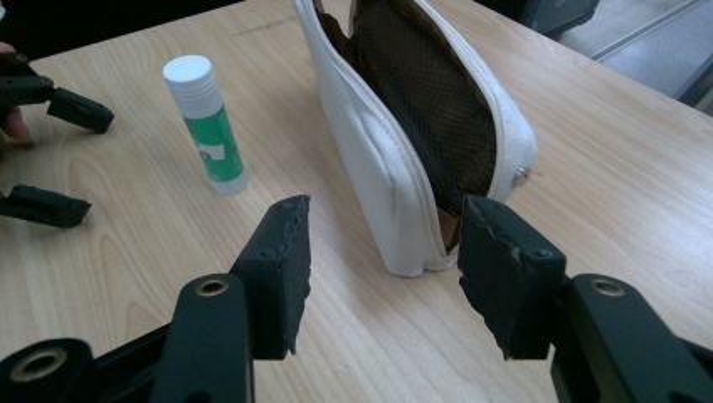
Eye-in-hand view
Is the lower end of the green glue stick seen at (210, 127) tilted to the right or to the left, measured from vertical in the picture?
to the right
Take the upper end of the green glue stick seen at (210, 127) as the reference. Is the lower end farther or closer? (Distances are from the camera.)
farther
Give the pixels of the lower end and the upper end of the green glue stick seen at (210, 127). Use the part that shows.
(235, 193) and (181, 55)
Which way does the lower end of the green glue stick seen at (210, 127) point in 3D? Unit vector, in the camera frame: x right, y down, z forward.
(-0.01, 0.61, 0.79)
